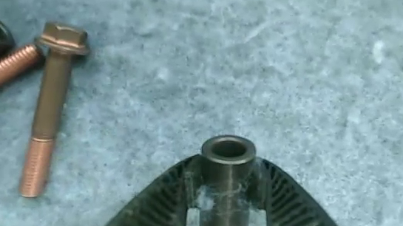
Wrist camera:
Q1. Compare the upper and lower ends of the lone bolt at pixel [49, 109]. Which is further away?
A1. lower

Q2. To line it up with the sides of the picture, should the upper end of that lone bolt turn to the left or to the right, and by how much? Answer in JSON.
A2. {"turn": "left", "degrees": 12}

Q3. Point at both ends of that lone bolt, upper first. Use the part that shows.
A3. [67, 25] and [30, 197]

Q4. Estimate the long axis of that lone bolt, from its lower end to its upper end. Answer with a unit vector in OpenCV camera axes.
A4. x=0.27, y=-0.94, z=-0.22

